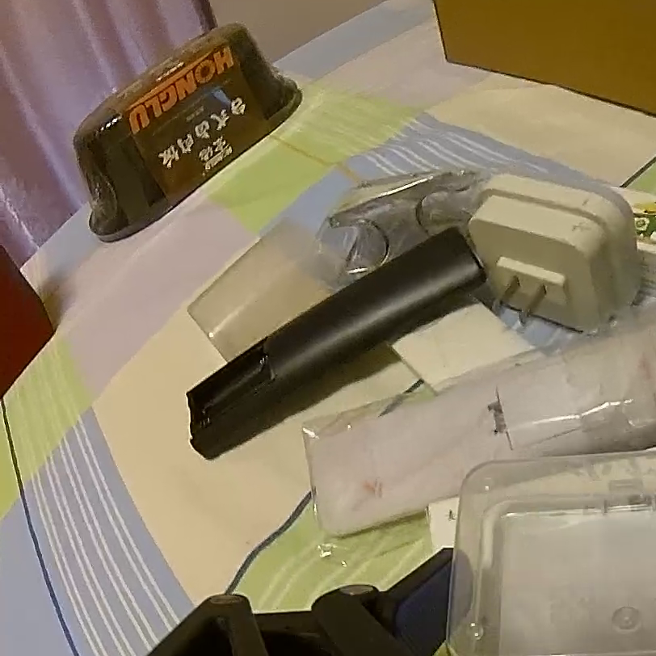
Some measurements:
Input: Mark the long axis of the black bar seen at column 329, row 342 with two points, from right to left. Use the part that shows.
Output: column 477, row 253 and column 189, row 442
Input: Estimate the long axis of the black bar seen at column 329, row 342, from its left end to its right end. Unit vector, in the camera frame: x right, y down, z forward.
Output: [0.83, -0.51, -0.21]
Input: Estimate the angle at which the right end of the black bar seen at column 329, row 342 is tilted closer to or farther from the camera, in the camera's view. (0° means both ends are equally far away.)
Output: 14° closer
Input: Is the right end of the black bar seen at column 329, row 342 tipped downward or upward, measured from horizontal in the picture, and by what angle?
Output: 33° up
